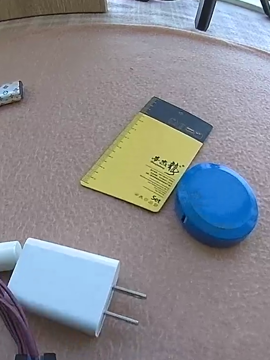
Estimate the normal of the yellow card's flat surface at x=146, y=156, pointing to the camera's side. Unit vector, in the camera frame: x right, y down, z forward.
[0.04, -0.58, -0.81]
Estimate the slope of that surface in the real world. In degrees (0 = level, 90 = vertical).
0 degrees
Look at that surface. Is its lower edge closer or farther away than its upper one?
closer
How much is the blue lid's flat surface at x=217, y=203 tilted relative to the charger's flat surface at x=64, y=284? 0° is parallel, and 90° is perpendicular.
0 degrees
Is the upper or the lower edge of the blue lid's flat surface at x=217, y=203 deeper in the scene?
upper
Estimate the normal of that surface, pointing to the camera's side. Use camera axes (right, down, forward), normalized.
[0.02, -0.58, -0.82]
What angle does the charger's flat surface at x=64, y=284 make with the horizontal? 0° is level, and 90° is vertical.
1 degree
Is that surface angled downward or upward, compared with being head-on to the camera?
up
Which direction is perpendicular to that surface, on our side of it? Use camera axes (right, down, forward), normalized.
[0.02, -0.58, -0.82]
